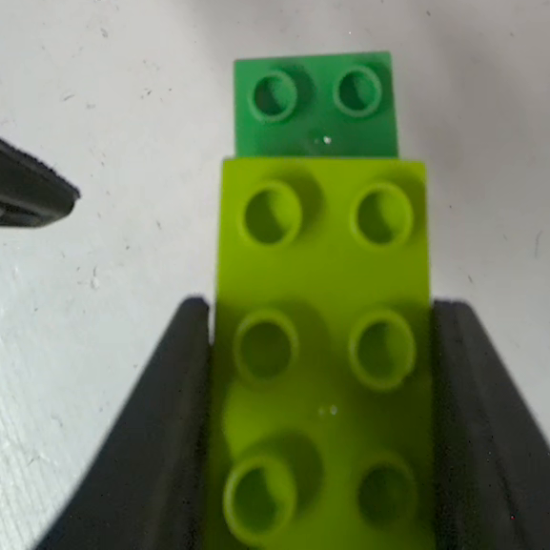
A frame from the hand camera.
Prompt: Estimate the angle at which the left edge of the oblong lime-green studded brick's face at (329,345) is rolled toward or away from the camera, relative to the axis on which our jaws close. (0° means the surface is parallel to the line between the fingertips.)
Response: toward the camera by 4°

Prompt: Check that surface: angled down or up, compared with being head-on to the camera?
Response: down

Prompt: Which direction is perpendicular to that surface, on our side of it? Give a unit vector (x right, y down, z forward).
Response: x=0.01, y=0.16, z=-0.99

